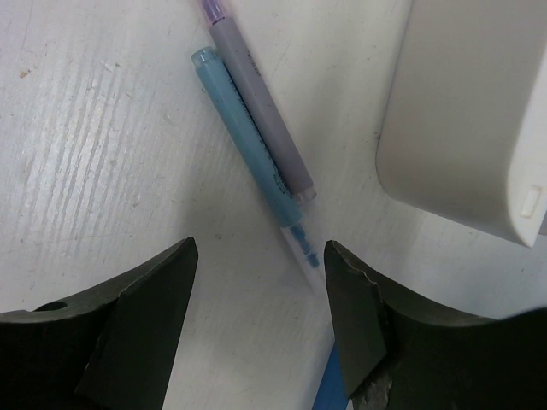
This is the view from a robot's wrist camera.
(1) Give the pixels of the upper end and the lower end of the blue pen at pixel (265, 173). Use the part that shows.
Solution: (201, 49) and (324, 288)
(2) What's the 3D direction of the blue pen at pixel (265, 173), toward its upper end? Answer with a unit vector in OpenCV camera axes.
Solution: (-0.44, -0.84, -0.32)
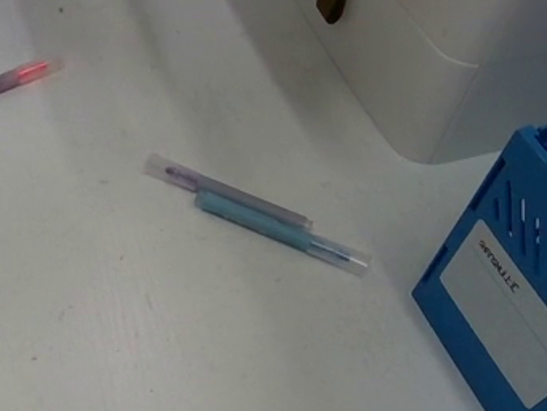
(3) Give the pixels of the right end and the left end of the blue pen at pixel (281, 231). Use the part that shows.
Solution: (368, 267) and (196, 197)
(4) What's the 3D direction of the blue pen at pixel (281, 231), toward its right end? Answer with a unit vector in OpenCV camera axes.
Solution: (0.92, 0.38, -0.12)
